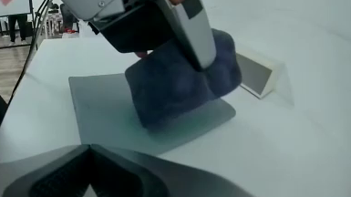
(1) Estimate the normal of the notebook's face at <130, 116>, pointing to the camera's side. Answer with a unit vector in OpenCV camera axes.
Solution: (0.31, -0.79, -0.53)
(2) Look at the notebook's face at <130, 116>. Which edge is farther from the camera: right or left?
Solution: Right.
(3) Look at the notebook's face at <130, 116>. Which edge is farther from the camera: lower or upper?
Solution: Upper.
